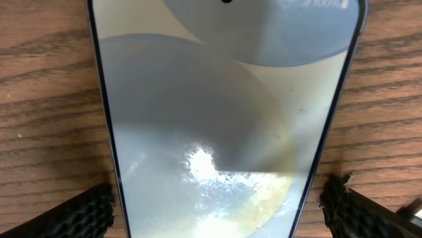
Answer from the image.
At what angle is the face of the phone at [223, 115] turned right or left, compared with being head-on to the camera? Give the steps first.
Normal (right, down, forward): x=0.00, y=0.43, z=-0.90
Result: Right by 3°.
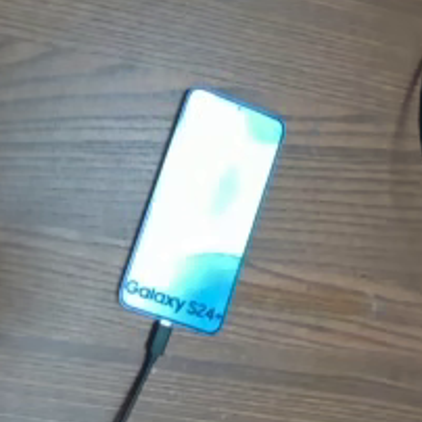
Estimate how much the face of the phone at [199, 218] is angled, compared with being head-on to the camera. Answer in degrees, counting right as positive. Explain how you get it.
Normal (right, down, forward): x=0.32, y=0.01, z=-0.95
Result: 17
